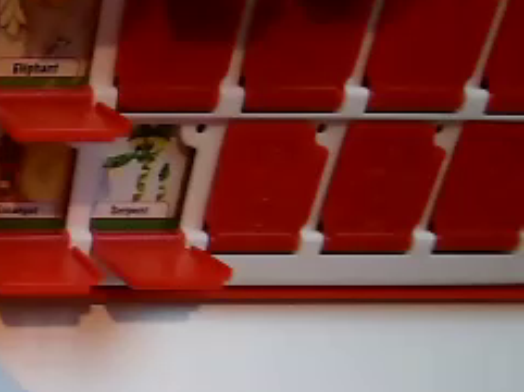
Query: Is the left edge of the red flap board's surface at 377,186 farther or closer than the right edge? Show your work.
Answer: Normal (right, down, forward): x=0.44, y=0.35, z=-0.82
Result: closer
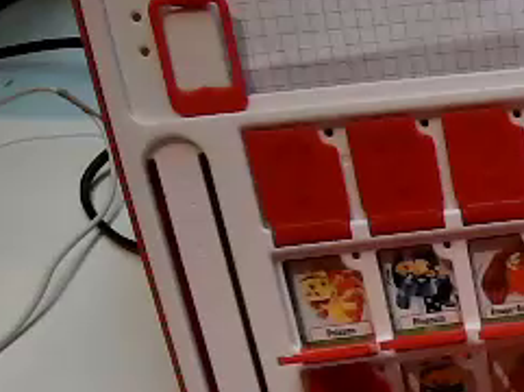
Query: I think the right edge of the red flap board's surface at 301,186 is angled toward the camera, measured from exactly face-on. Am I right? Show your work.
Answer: Normal (right, down, forward): x=-0.26, y=-0.08, z=-0.96
Result: yes
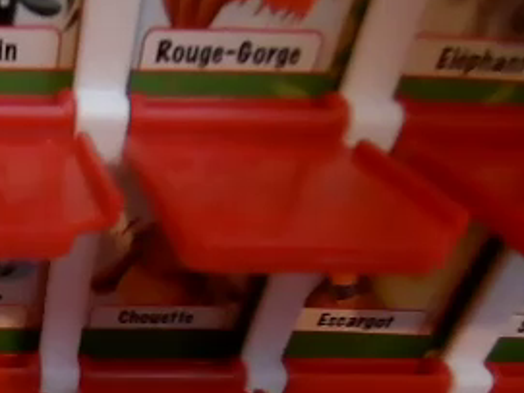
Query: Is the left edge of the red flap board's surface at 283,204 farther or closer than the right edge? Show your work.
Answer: Normal (right, down, forward): x=0.22, y=-0.92, z=-0.32
Result: closer
